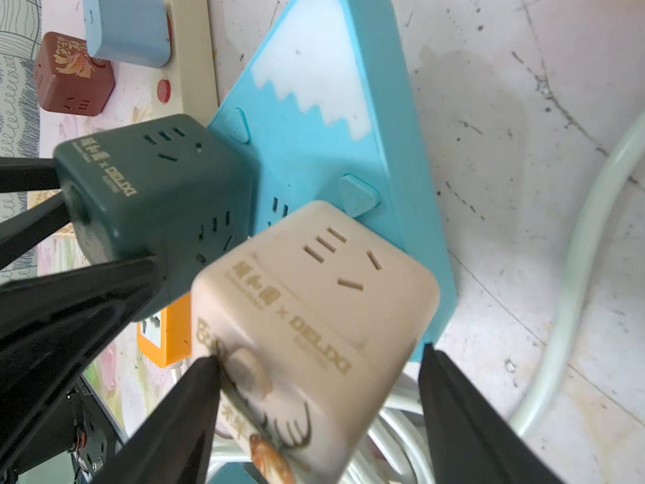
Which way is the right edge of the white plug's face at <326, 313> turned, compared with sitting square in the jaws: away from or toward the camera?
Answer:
Away.
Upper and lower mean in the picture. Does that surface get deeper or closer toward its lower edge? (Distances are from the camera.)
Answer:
Closer.
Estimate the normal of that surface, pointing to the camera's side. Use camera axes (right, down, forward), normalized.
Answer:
(0.21, -0.68, -0.70)
